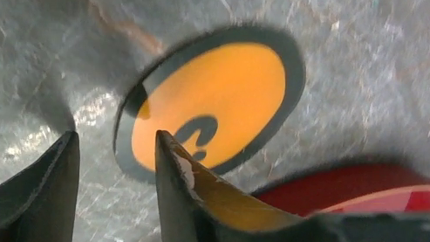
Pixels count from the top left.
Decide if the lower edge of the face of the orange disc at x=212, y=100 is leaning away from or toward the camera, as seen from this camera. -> Away.
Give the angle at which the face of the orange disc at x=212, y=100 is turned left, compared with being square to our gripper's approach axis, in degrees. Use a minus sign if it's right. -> -15
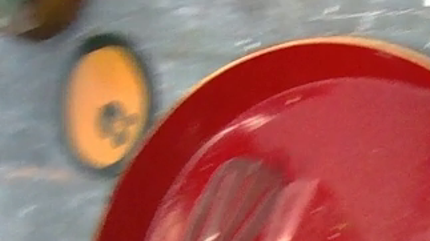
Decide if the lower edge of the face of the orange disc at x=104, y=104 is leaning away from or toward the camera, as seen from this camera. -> Toward.
